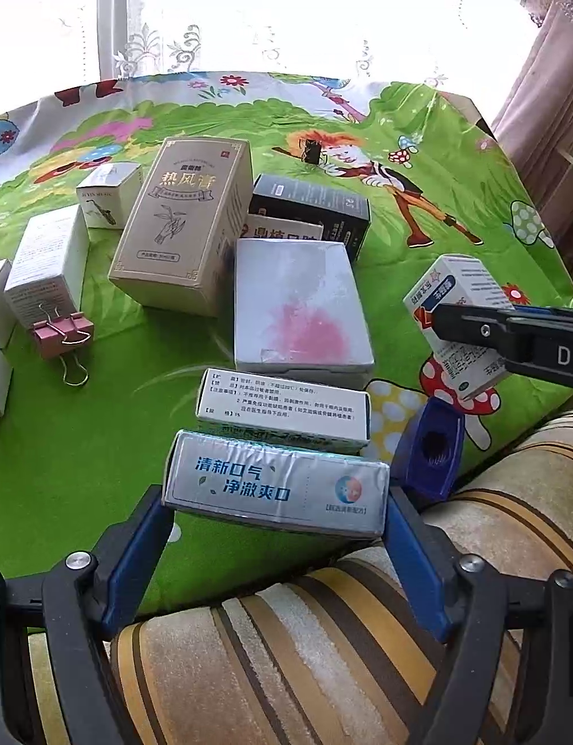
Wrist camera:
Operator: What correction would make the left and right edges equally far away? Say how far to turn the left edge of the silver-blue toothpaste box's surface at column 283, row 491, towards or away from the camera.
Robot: Turn it 7° away from the camera.
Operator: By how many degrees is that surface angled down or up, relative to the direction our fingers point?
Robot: 34° up.
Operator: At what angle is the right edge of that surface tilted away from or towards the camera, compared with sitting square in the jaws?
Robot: 4° away.
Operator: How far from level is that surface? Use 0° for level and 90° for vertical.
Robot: 9°.
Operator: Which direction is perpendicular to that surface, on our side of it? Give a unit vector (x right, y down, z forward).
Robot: (0.12, -0.38, -0.92)
